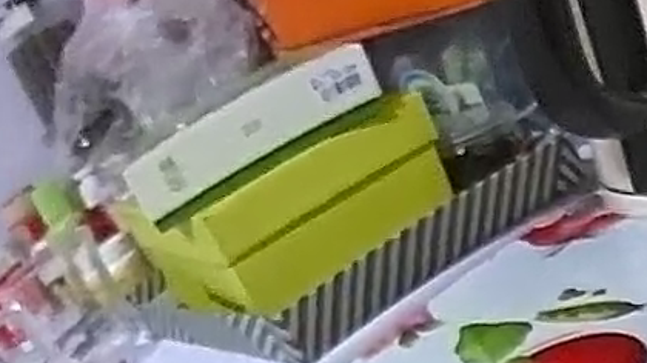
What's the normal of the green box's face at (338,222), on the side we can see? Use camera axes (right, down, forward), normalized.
(0.36, 0.06, -0.93)

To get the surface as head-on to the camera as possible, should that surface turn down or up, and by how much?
Turn it up by 6°.

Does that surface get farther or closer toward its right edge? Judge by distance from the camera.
Farther.

